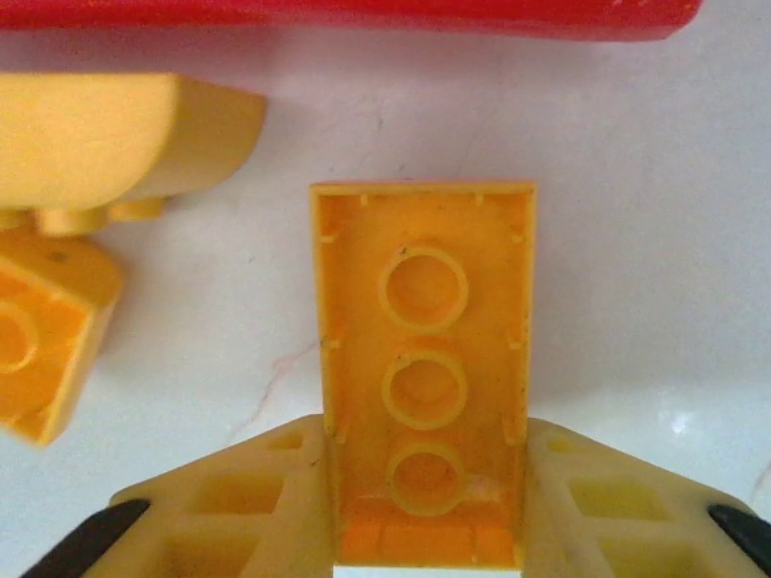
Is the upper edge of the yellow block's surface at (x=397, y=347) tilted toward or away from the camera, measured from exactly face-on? Toward
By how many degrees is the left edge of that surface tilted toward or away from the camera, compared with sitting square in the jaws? 1 degree away
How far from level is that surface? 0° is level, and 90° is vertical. 4 degrees
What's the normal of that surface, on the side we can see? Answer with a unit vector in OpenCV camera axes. (-0.10, 0.23, -0.97)
